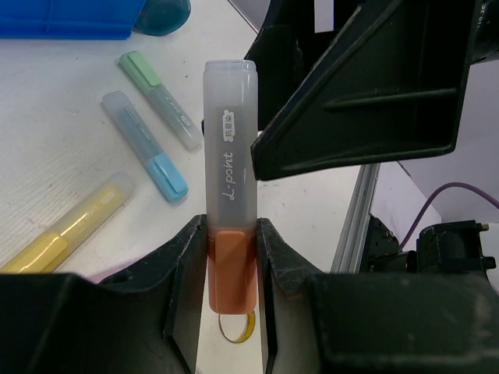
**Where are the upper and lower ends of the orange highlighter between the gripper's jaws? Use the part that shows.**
column 228, row 60 and column 232, row 340

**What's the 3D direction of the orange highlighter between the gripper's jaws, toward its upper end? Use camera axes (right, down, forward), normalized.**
x=-0.01, y=-1.00, z=-0.06

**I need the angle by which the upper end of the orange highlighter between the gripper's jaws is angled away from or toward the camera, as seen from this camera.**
7° toward.

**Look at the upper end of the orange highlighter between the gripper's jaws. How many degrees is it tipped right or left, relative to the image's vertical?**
1° left.

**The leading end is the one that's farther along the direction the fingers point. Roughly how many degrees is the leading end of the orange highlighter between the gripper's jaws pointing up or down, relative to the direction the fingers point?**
43° up.

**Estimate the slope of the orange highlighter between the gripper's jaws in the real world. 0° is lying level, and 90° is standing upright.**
23°.

